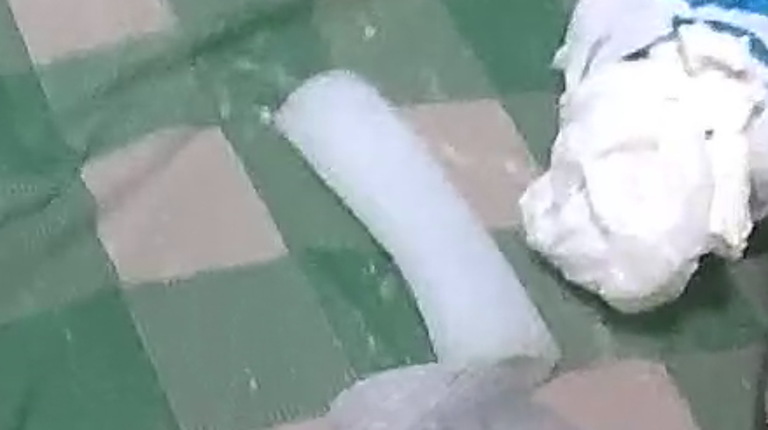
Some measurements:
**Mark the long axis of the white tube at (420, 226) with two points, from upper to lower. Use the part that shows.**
(309, 78) and (523, 380)

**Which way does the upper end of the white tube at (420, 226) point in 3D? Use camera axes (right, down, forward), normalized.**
x=-0.46, y=-0.71, z=0.53

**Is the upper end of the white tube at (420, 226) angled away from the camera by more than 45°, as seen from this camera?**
Nope

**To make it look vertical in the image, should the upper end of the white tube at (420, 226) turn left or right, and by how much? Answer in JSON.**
{"turn": "right", "degrees": 35}

